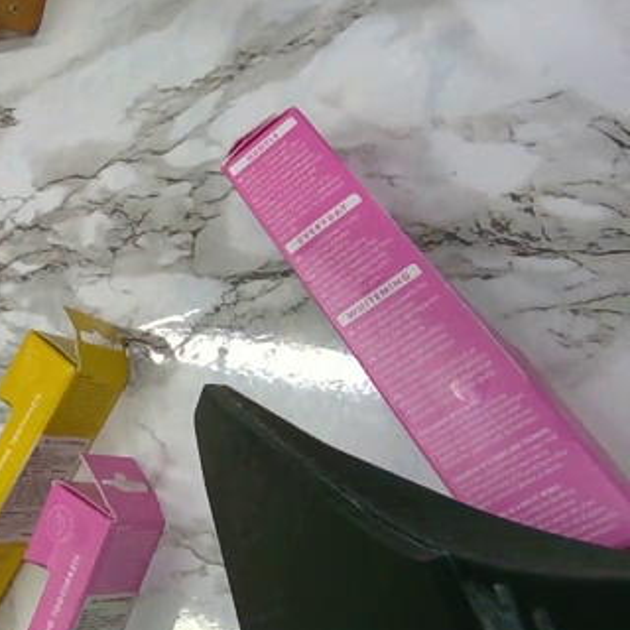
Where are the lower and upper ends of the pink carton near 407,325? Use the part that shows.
594,560 and 252,131
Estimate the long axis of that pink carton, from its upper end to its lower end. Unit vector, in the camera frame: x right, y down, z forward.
x=0.52, y=0.77, z=-0.38
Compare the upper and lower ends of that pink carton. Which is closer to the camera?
lower
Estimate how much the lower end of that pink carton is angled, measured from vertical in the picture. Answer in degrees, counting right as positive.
39
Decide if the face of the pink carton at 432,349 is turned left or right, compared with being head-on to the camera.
left
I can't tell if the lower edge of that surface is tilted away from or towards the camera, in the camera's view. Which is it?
towards
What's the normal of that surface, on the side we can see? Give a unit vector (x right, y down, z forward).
x=-0.35, y=-0.22, z=-0.91
